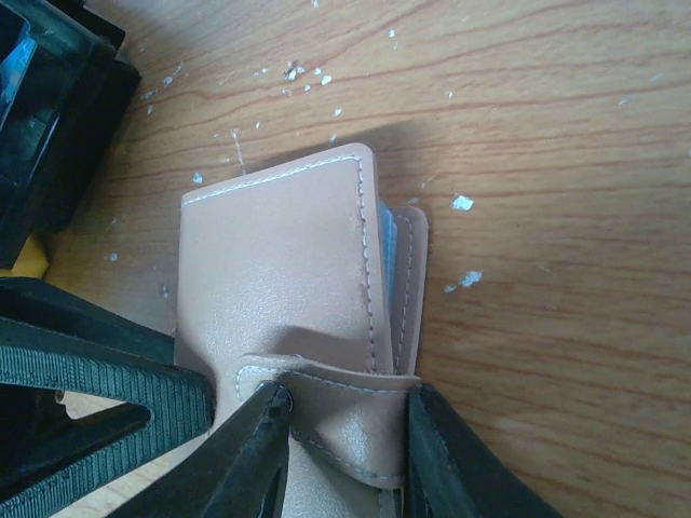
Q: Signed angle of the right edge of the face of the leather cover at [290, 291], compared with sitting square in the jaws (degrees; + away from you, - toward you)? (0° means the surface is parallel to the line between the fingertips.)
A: -33
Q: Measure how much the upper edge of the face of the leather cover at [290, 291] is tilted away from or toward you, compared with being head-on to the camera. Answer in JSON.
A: {"direction": "away", "degrees": 4}
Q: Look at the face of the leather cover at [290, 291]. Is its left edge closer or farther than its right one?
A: Farther.
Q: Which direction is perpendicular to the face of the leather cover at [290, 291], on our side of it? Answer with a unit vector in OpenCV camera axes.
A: x=-0.56, y=-0.11, z=-0.82
